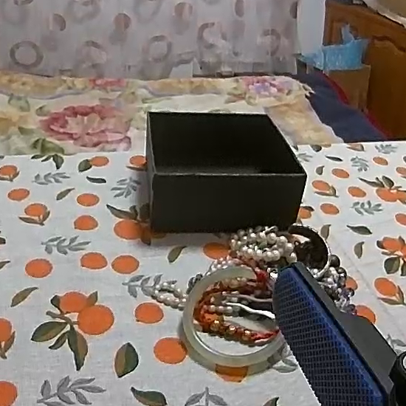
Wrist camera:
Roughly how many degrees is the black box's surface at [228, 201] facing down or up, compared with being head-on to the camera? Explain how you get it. Normal (right, down, forward): x=0.12, y=0.55, z=-0.83
Result: 34° down
